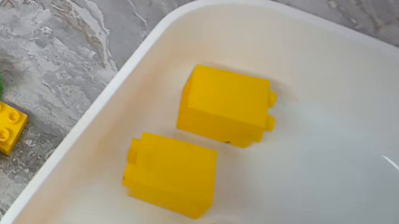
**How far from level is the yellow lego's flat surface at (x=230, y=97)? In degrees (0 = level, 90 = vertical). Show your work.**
Normal (right, down, forward): x=0.26, y=-0.39, z=-0.88
Up: x=0.26, y=-0.42, z=-0.87
Result: 2 degrees

